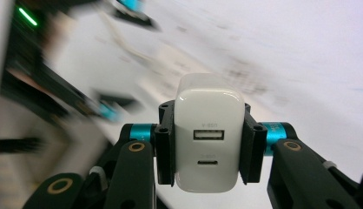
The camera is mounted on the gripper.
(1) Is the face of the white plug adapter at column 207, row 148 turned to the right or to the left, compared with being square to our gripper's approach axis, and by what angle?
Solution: To the left by 1°
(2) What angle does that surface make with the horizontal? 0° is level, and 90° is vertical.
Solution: 31°
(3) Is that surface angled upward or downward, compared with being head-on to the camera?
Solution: Downward
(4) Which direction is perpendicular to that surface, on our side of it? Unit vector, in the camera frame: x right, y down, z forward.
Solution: [-0.03, 0.25, -0.97]
